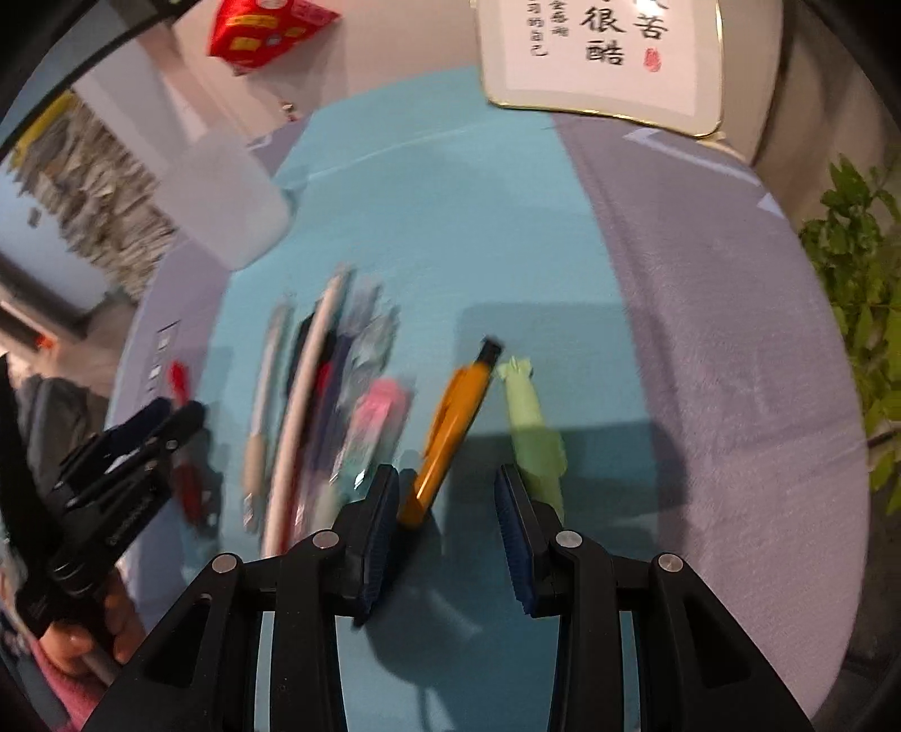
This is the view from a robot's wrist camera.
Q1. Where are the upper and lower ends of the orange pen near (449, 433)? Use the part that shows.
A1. (489, 338) and (407, 528)

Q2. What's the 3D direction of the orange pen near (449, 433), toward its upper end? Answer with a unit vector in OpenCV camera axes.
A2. (0.39, -0.87, 0.30)

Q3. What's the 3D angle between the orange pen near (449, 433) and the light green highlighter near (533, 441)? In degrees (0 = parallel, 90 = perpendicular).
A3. 35°

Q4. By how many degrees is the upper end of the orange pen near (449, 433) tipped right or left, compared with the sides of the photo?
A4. right by 23°

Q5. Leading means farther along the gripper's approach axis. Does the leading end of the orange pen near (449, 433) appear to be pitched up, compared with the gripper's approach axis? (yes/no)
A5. yes

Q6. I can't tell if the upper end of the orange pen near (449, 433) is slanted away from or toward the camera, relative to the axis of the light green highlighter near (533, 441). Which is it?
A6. toward

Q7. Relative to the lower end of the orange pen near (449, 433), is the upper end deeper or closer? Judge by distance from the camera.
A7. deeper

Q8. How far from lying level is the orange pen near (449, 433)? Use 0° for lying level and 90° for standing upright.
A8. 2°

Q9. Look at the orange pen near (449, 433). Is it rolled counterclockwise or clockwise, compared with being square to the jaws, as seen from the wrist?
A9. clockwise

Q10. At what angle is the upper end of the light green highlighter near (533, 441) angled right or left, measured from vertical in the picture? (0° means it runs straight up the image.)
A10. left by 15°

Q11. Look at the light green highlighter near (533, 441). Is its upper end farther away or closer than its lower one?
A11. farther away

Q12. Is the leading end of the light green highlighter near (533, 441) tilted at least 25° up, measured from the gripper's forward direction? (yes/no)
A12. yes

